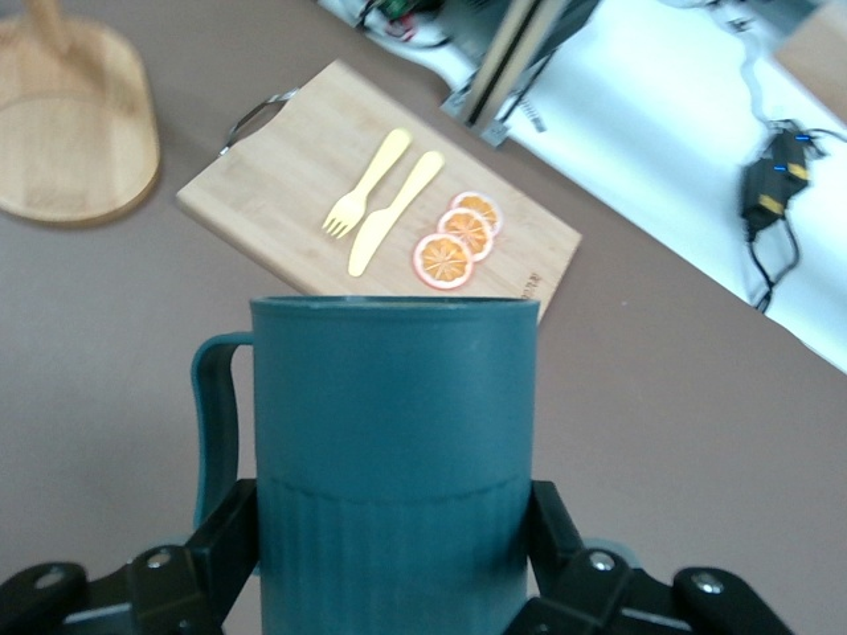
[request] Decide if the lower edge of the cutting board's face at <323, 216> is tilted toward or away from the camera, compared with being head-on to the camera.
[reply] toward
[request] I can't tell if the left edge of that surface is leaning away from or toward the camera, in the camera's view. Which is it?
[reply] toward
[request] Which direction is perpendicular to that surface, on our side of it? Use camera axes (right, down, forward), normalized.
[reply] (0.29, -0.42, -0.86)
